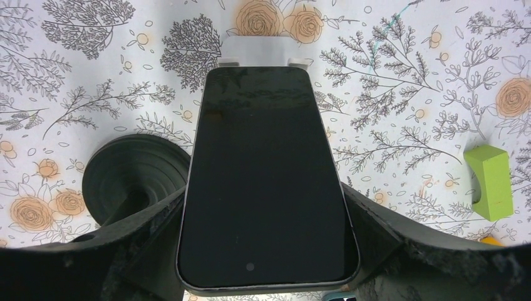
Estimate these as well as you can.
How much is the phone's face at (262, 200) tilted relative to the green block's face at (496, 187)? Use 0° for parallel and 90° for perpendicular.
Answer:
60 degrees.
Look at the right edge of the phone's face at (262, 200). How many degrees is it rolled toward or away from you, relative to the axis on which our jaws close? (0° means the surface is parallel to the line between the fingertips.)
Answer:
Away from me by 2 degrees.
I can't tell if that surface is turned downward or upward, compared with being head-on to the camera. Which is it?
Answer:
Upward.
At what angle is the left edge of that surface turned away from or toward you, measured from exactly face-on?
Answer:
0 degrees.
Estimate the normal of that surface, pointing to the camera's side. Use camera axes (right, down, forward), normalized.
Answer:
[0.01, -0.66, -0.75]
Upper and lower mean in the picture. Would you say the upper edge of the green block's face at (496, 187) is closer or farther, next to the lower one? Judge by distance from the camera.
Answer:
Closer.
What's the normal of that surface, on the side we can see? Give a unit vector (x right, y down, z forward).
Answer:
[0.02, 0.31, -0.95]
